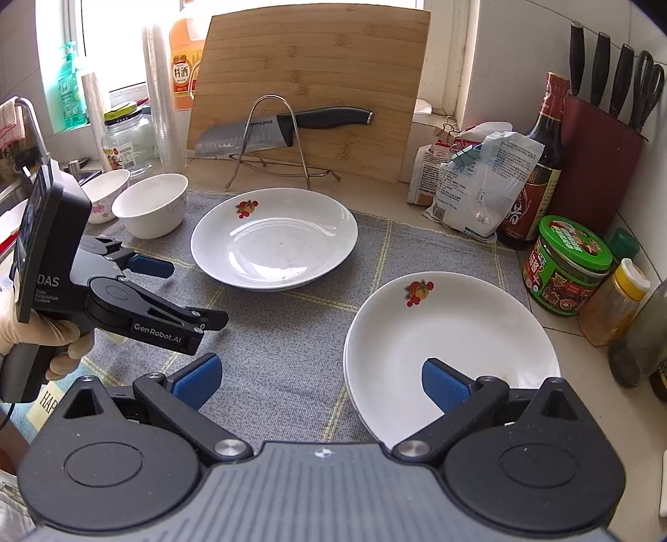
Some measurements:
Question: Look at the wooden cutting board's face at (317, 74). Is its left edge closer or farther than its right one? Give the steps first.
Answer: Normal (right, down, forward): (-0.32, 0.30, -0.90)
Result: farther

